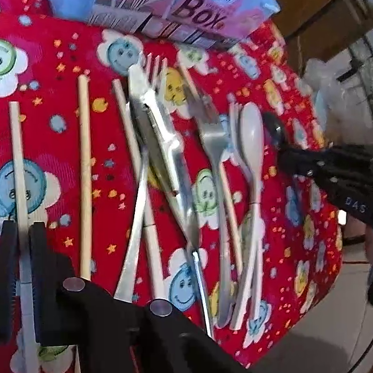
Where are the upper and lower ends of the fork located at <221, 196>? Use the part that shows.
<192, 68> and <221, 327>

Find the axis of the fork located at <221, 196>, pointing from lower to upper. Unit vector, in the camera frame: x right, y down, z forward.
x=-0.15, y=-0.99, z=0.05

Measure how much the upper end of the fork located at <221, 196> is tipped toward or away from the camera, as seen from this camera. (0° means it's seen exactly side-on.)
0°

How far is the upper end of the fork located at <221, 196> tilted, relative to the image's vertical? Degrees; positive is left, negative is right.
6

